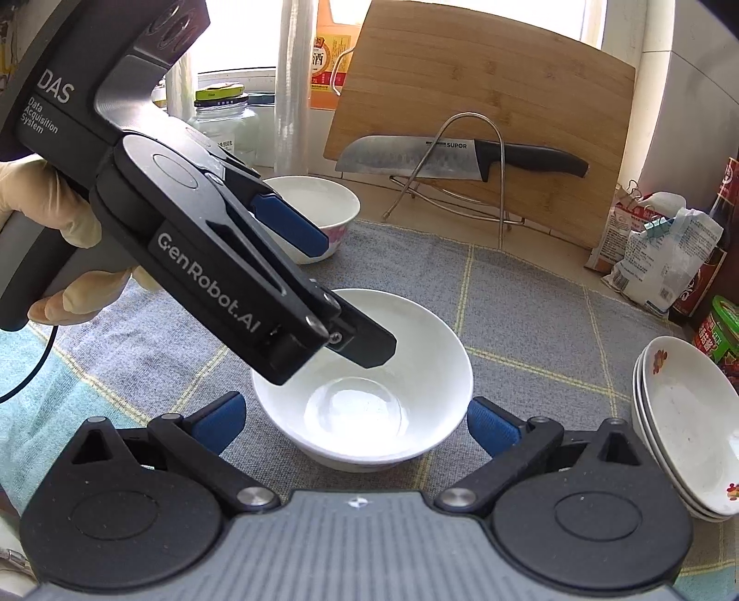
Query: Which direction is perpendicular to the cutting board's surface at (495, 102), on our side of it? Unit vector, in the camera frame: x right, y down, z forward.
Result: [-0.32, 0.22, -0.92]
